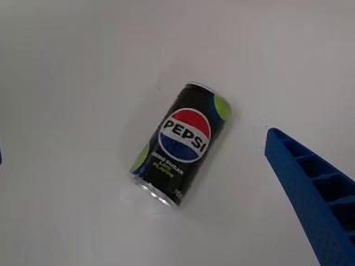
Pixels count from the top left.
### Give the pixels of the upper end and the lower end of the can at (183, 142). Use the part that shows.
(210, 89) and (154, 197)

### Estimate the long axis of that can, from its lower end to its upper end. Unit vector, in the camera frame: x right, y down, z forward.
x=0.46, y=-0.85, z=0.25

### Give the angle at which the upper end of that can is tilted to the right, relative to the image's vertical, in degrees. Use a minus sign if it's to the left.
27

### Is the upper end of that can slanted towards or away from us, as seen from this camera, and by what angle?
away by 14°

